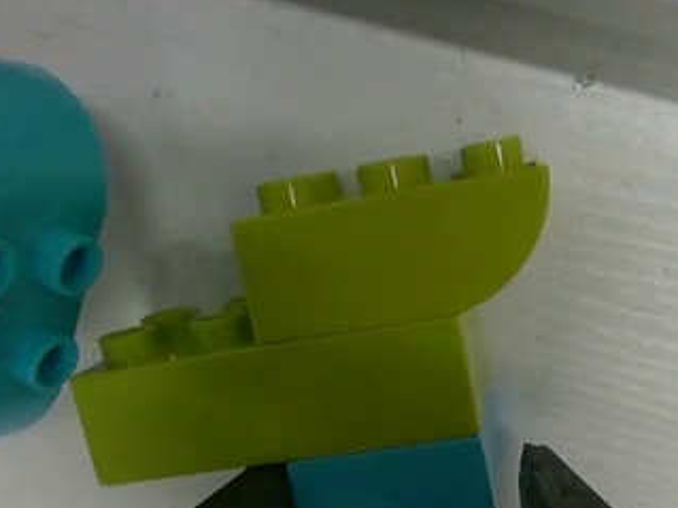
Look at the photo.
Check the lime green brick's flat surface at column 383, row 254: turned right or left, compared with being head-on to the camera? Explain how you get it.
Normal (right, down, forward): [-0.20, 0.13, -0.97]
Result: left
